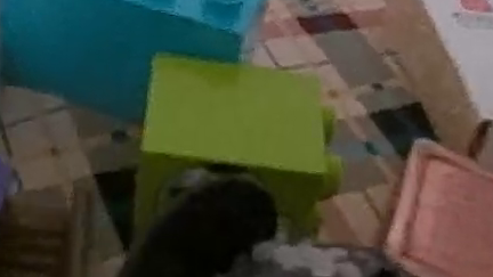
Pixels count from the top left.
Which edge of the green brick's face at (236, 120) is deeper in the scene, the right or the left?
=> the right edge
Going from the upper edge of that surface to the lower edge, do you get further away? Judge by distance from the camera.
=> no
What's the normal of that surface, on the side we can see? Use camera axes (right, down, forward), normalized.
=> x=0.17, y=-0.68, z=-0.71
